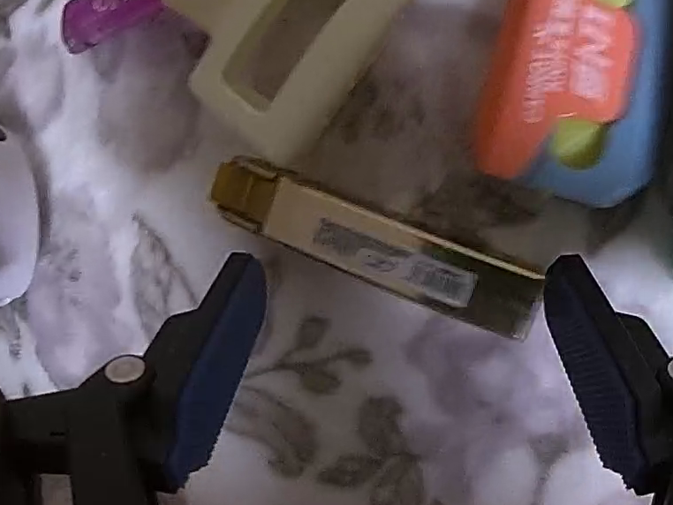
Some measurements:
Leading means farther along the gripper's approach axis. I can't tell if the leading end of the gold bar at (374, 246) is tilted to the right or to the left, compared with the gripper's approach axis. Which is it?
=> Left.
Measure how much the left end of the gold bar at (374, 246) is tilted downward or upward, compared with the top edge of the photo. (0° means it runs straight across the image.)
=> Up by 24°.
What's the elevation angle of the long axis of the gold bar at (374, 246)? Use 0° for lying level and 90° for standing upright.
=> 5°.
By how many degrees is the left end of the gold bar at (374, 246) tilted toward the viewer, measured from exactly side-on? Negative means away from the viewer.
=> -9
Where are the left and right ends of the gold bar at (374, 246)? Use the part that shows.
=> (217, 171) and (535, 312)
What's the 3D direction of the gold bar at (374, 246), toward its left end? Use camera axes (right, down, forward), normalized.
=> [-0.89, -0.41, 0.19]
